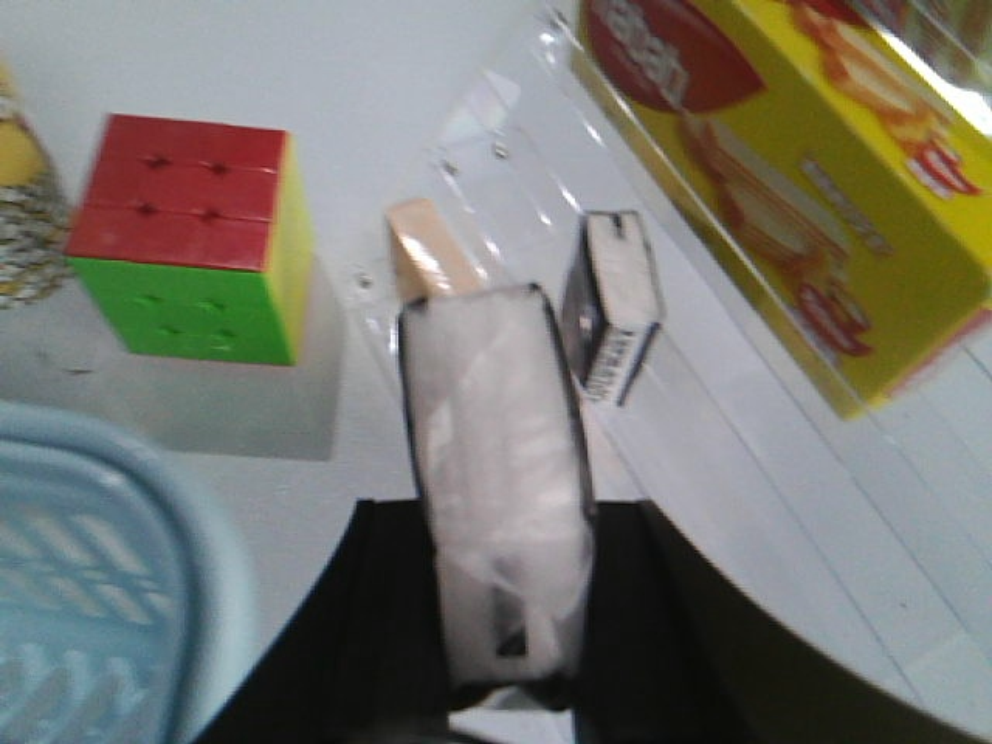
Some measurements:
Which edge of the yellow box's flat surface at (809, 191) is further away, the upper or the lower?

The lower edge

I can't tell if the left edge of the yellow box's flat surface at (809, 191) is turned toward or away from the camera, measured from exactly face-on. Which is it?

Away

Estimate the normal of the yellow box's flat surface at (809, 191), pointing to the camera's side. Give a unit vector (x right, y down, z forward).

x=-0.87, y=0.38, z=-0.31

